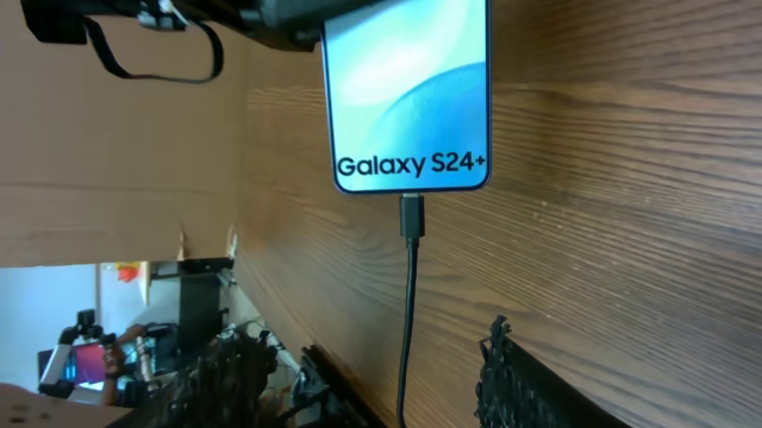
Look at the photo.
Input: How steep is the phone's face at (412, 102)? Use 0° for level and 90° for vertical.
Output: 44°
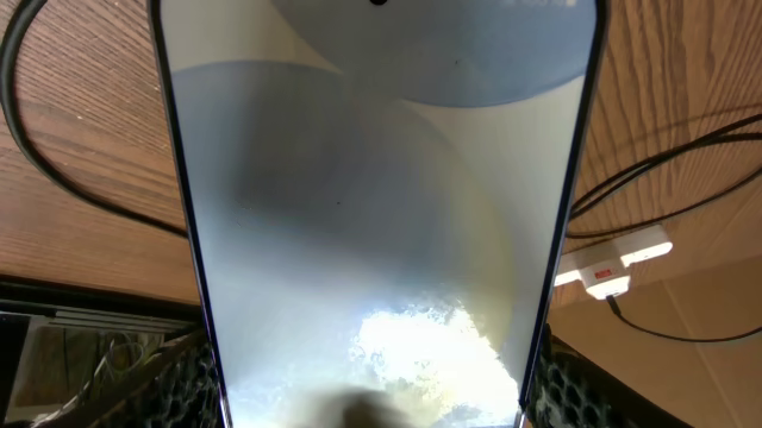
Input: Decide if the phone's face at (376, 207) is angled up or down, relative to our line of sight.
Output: Down
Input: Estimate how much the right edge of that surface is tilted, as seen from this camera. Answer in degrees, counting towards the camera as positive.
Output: 2
